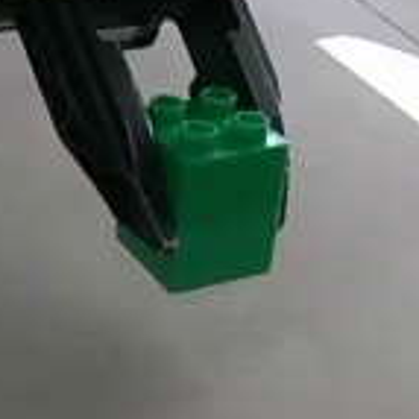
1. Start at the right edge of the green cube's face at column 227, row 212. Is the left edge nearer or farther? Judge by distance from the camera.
nearer
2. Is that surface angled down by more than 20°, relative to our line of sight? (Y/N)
Y
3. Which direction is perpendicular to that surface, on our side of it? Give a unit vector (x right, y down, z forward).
x=0.44, y=0.47, z=-0.77
